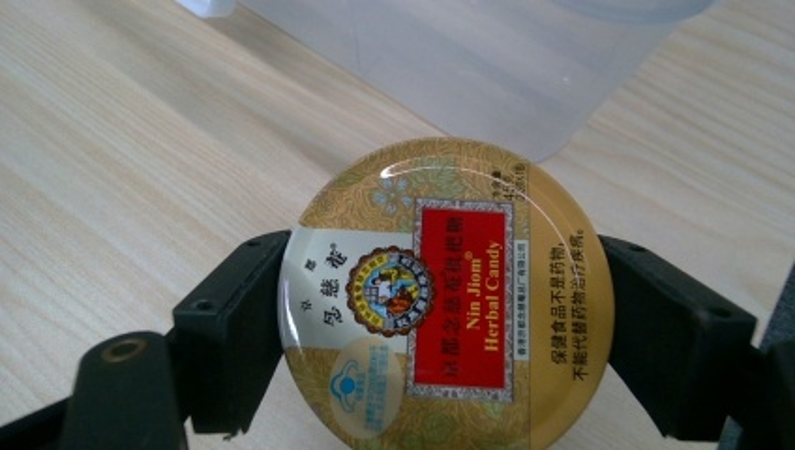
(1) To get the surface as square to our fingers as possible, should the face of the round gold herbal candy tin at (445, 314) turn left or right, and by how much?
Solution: Turn it right by 2°.
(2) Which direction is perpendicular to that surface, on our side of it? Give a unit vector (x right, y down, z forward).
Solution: (-0.02, -0.18, -0.98)
